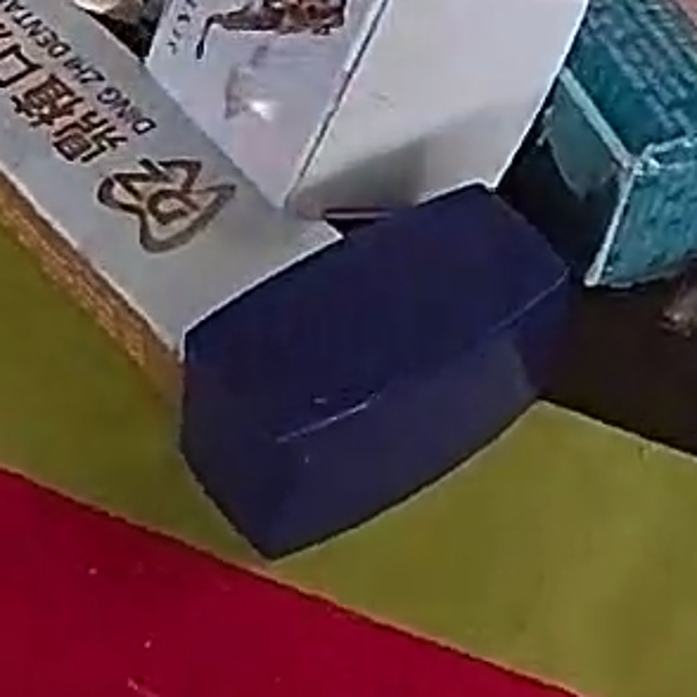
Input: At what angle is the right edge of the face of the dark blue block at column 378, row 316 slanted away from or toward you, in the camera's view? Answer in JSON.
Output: {"direction": "away", "degrees": 6}
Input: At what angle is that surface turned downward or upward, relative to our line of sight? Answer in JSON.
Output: {"direction": "up", "degrees": 36}
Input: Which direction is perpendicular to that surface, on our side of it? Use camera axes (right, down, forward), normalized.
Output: (0.06, -0.57, -0.82)
